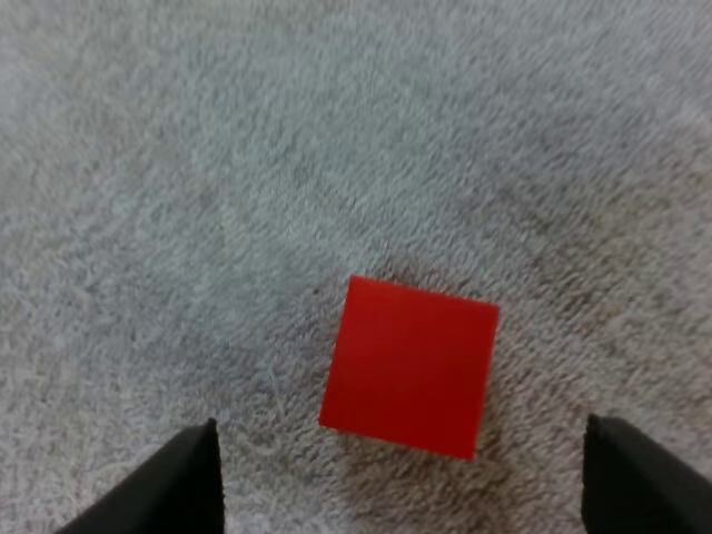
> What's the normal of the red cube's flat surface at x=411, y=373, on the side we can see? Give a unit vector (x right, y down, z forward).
[-0.10, -0.20, -0.98]
